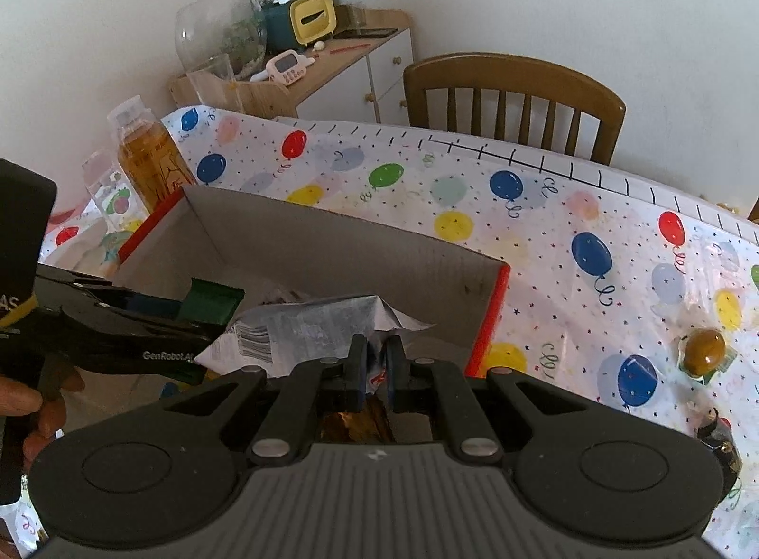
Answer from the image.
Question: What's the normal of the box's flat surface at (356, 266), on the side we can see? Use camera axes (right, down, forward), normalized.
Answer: x=-0.44, y=0.70, z=-0.55

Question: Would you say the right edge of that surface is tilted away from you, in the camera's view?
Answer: No

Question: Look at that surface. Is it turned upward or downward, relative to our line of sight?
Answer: Downward

